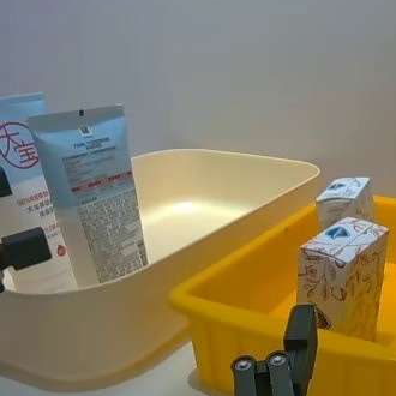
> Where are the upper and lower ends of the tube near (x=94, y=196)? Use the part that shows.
(x=73, y=108) and (x=114, y=280)
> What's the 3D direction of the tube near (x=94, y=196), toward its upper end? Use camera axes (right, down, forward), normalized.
(-0.12, -0.93, -0.34)
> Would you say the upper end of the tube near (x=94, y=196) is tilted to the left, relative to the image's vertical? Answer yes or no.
Yes.
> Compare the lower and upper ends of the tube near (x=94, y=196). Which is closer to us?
The upper end.
